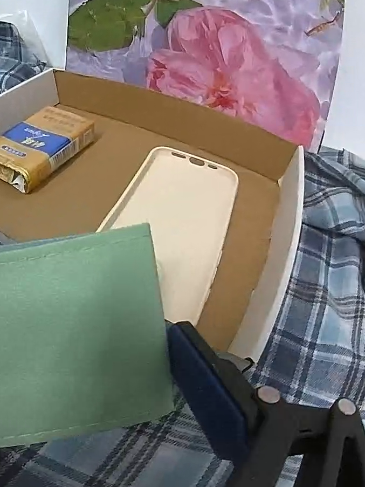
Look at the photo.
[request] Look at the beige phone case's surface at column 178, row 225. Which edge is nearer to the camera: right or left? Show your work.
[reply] Normal (right, down, forward): (0.21, -0.62, -0.76)
Result: the left edge
